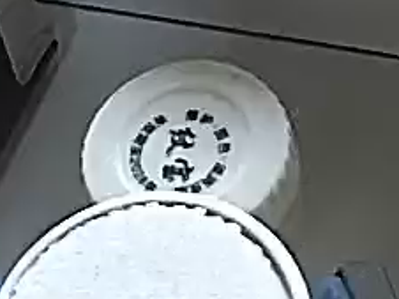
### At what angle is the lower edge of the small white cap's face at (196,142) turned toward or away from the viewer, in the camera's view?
32° toward

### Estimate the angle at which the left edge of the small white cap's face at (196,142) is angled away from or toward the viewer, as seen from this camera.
14° away

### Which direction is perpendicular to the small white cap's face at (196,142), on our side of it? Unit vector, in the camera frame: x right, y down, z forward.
x=-0.21, y=-0.52, z=-0.83

